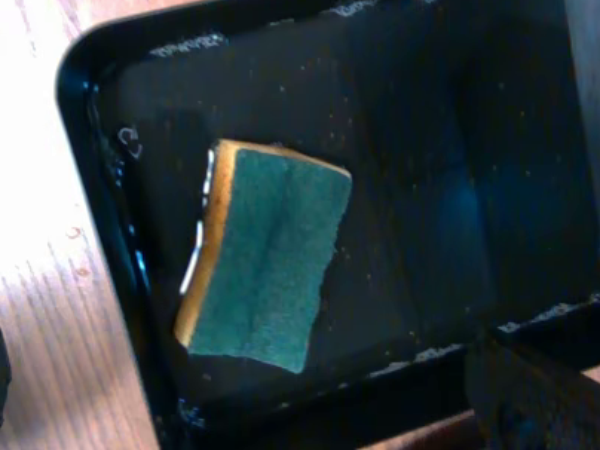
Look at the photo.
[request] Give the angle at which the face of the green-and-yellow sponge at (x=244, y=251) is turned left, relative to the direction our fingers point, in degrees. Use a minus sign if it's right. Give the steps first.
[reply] Normal (right, down, forward): (0.40, 0.24, -0.88)
Fingers: (-0.11, -0.51, 0.85)
Result: -17
